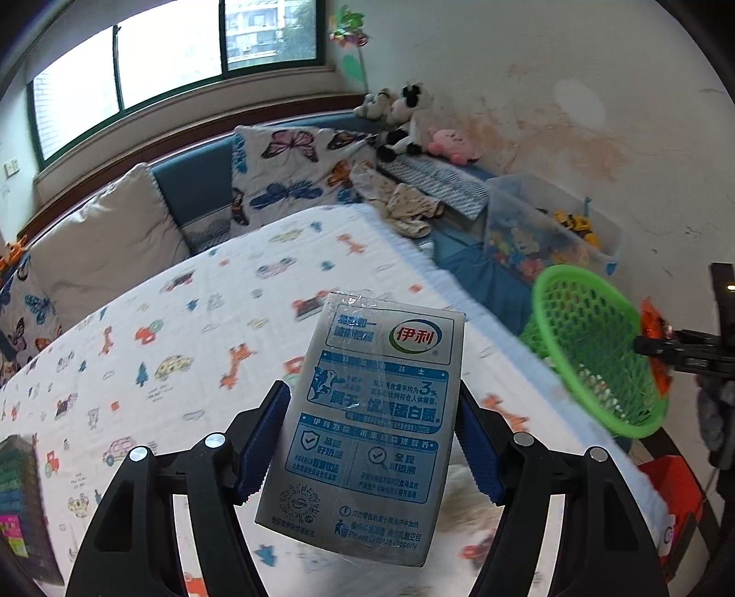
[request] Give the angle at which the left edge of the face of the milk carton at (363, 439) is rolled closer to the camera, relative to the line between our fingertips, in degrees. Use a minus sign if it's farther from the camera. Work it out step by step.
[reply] Normal (right, down, forward): [-0.06, -0.61, -0.79]
Line between the fingertips: [1.00, 0.01, 0.02]
Result: -5
